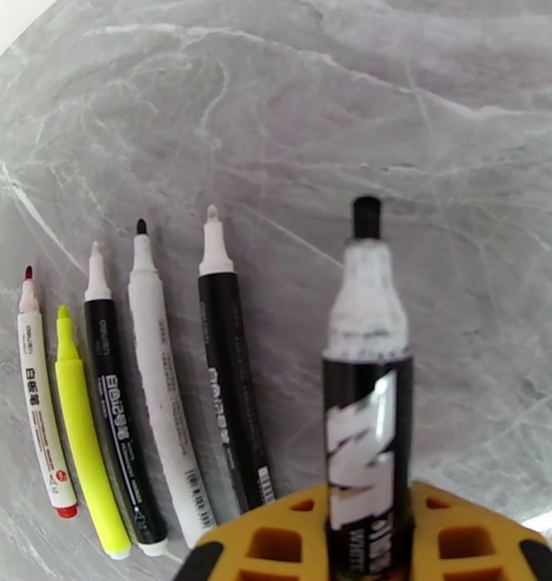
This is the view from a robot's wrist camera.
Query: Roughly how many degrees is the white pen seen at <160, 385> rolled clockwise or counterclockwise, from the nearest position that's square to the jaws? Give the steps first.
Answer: Ends: upper <141, 219>; lower <206, 543>
Axis, lower to upper (right, down, forward): [-0.17, -0.97, 0.18]
Fingers: [0.21, -0.44, 0.87]
Result: 15° CCW
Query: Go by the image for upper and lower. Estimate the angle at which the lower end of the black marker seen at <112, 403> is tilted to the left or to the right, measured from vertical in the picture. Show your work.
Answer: Ends: lower <159, 555>; upper <96, 243>
Result: 11° right
